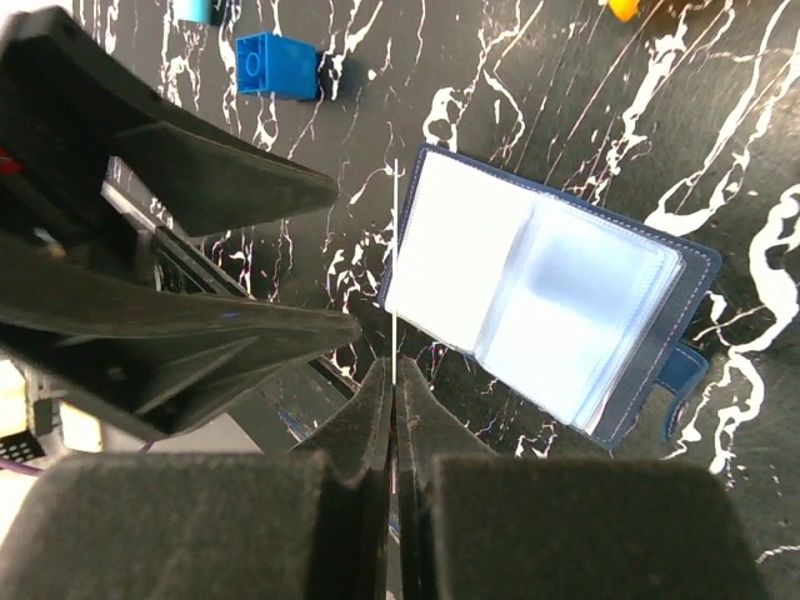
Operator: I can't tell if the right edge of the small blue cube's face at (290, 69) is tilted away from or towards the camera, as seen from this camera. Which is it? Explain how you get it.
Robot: Normal (right, down, forward): [0.79, 0.24, -0.56]
Result: Away from the camera.
